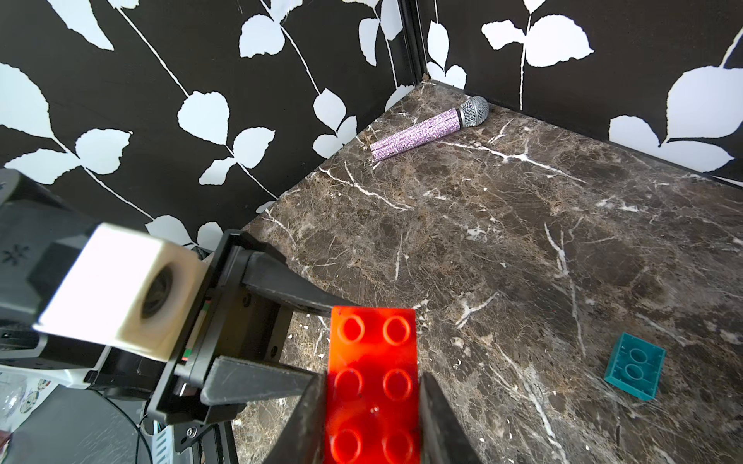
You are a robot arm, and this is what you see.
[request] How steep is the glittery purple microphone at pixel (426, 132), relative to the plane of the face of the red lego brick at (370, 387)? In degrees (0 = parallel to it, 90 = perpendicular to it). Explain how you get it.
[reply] Ends: right (488, 105); left (372, 155)
Axis, left to right (right, down, forward): [0.92, -0.29, -0.28]
Other normal: [0.00, -0.44, -0.90]
Result: 22°
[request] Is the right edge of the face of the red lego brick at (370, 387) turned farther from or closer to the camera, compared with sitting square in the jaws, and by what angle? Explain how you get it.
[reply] Normal (right, down, forward): [0.00, -0.44, -0.90]
Line between the fingertips: [1.00, 0.01, 0.01]
Result: 1° closer to the camera
